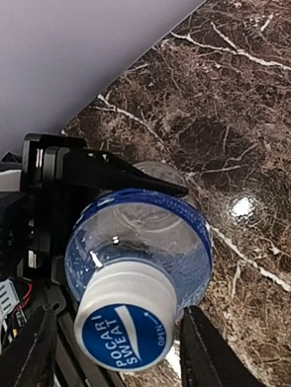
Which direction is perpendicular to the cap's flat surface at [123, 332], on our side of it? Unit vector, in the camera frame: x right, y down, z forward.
(-0.01, 0.29, -0.96)
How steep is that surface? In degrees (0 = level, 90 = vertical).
45 deg
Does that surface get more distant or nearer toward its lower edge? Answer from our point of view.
More distant
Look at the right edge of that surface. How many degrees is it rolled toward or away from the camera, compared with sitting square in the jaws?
5 deg toward
